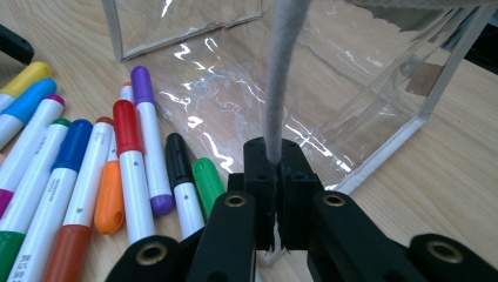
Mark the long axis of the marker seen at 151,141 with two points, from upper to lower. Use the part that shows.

138,66 and 163,214

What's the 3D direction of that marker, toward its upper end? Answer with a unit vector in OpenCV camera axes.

[-0.33, -0.80, 0.50]

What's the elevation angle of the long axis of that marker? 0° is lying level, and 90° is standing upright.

4°

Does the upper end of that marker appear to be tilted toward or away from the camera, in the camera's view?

Away from the camera

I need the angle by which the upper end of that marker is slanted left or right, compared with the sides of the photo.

Left by 10°

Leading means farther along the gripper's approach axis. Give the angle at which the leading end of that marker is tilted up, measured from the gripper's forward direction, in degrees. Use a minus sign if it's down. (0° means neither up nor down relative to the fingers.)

40

